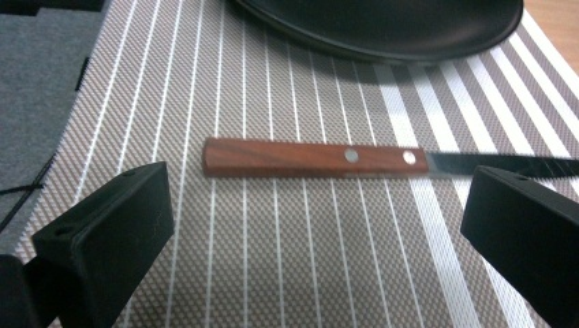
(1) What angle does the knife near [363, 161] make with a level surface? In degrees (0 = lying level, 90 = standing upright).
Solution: 4 degrees
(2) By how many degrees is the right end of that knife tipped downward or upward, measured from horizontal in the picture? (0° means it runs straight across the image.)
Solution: 1 degree down
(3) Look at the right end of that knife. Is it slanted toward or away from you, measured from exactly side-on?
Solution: away
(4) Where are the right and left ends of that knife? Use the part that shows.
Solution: [578, 164] and [202, 159]
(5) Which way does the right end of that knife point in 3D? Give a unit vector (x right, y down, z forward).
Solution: (0.98, 0.01, 0.22)
